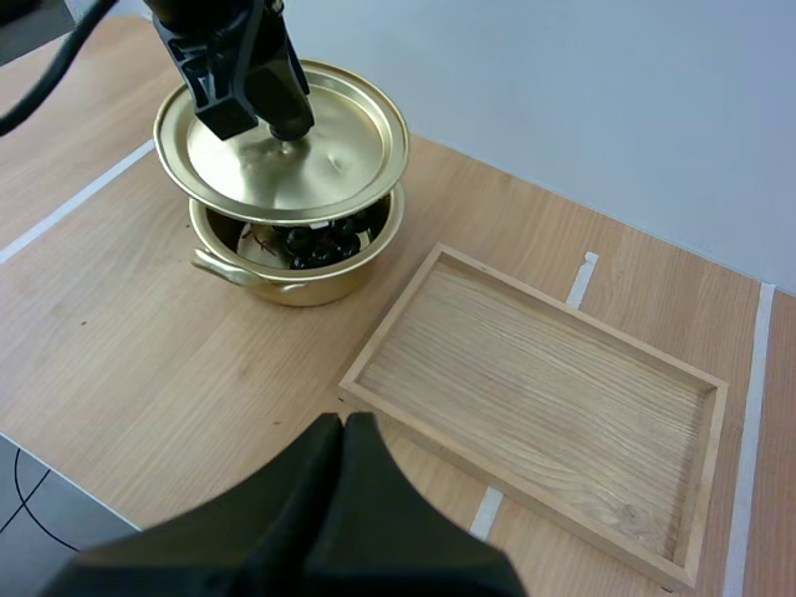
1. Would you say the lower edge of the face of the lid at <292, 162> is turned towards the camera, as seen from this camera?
Yes.
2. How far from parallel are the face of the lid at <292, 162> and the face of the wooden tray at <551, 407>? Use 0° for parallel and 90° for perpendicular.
6°.
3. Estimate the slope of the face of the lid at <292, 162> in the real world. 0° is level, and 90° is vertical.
7°.
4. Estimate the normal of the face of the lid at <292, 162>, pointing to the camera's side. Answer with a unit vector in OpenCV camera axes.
x=0.15, y=-0.47, z=-0.87
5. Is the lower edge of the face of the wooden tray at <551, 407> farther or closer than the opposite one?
Closer.
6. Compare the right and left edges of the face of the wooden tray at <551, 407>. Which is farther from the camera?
Right.
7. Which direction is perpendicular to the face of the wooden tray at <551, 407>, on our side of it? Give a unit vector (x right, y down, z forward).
x=0.08, y=-0.53, z=-0.84
